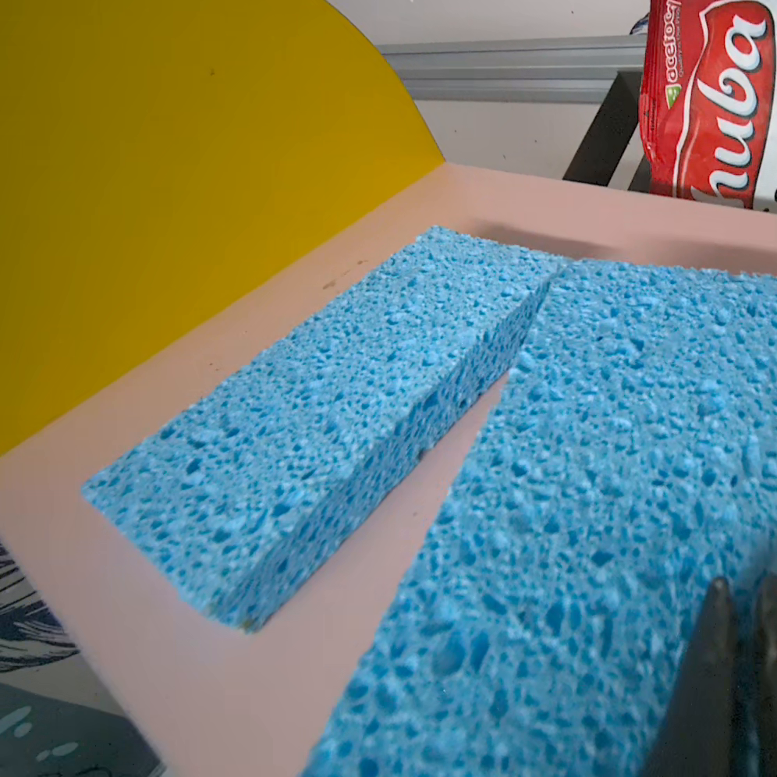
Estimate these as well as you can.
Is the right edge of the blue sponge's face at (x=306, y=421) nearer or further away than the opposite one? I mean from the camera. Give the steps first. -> Normal (right, down, forward): x=-0.52, y=-0.65, z=-0.56
Result: nearer
